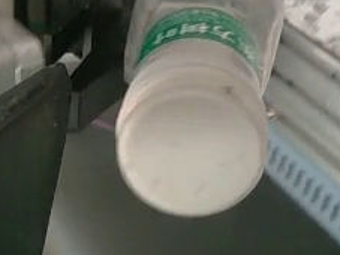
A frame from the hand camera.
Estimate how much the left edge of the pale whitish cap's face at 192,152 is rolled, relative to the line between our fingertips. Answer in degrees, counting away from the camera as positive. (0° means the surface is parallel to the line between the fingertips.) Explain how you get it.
Normal (right, down, forward): [-0.08, 0.47, -0.88]
Line between the fingertips: [1.00, 0.01, -0.07]
Result: 1
